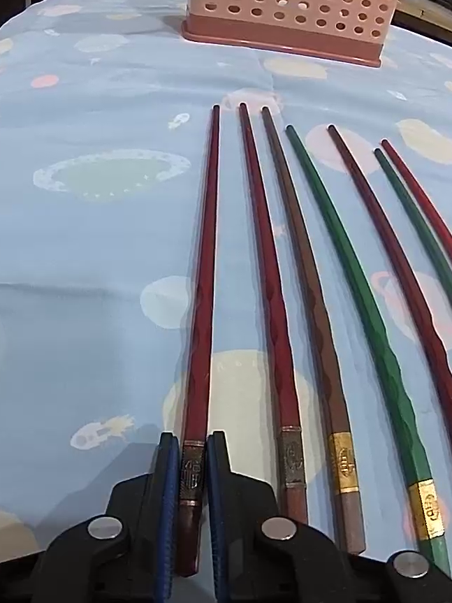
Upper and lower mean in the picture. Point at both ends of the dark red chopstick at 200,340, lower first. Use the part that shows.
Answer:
183,576 and 216,105
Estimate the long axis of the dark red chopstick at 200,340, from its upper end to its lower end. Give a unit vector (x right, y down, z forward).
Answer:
(-0.03, 0.81, -0.59)
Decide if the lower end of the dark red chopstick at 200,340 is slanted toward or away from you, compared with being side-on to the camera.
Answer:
Toward me.
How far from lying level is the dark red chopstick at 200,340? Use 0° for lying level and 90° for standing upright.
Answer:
0°.
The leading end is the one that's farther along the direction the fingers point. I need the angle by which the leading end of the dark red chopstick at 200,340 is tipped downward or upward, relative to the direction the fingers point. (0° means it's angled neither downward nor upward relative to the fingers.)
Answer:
Upward by 43°.
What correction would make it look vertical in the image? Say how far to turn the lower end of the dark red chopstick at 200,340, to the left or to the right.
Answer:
Turn it to the right by 4°.
